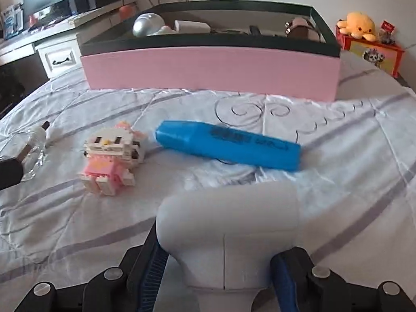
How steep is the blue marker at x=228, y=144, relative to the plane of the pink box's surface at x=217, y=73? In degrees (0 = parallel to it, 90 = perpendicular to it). 5 degrees
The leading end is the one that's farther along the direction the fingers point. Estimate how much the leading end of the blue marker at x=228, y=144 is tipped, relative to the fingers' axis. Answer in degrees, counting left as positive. 73
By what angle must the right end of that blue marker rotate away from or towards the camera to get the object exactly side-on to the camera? Turn it 13 degrees away from the camera
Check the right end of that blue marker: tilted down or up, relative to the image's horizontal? Down
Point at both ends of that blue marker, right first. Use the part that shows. x=300, y=159 and x=156, y=130
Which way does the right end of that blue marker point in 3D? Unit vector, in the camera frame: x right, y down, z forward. [0.94, 0.20, -0.27]
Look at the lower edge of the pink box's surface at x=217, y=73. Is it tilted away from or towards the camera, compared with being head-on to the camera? Away from the camera
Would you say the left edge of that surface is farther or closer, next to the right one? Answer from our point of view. Farther
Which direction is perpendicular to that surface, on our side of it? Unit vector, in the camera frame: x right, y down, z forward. [-0.25, 0.65, -0.72]
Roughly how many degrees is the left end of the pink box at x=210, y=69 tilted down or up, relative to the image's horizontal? 2 degrees up
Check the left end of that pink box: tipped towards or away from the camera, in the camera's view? Away from the camera
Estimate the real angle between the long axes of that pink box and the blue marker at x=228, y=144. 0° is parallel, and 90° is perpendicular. 5 degrees
